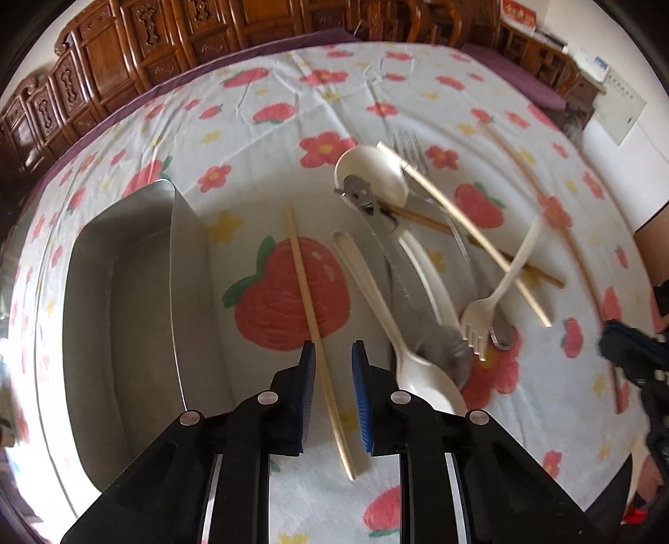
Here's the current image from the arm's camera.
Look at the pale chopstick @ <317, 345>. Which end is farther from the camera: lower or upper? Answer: Upper
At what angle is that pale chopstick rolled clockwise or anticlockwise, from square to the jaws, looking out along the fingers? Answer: 17 deg anticlockwise
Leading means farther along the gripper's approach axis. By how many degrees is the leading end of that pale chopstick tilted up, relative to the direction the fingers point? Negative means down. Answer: 54
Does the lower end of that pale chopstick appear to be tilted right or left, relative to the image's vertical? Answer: Right
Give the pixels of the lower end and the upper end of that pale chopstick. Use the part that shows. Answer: <352, 480> and <287, 206>
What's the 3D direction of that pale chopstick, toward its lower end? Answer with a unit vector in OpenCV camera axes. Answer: x=0.24, y=0.89, z=-0.39
